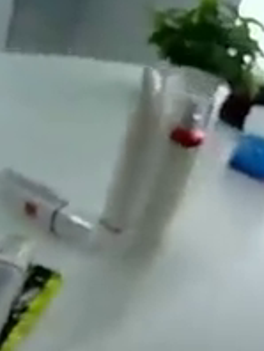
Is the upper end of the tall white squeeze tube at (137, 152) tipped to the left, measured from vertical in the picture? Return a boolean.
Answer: False
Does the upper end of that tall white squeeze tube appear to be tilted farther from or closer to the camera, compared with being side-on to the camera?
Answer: Closer.
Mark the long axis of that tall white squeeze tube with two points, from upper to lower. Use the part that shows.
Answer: (159, 70) and (114, 233)
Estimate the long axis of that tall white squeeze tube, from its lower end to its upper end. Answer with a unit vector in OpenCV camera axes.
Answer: [0.26, -0.87, -0.42]
